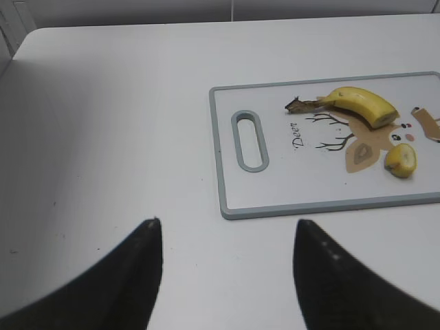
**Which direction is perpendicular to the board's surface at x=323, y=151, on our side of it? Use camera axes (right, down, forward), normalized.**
[-0.01, -0.61, -0.79]

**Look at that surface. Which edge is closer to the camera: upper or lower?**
The lower edge.

